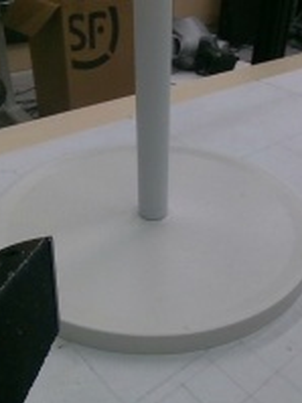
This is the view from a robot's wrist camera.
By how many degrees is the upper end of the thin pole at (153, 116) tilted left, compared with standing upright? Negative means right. 1
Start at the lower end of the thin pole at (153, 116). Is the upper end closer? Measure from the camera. Yes.
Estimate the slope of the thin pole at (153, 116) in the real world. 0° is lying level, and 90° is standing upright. 88°.
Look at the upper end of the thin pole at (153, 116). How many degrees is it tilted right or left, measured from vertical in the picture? 0°.
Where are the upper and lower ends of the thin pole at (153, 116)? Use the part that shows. (153, 0) and (153, 219)
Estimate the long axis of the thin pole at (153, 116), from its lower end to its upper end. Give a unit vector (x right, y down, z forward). [-0.01, -0.86, -0.52]
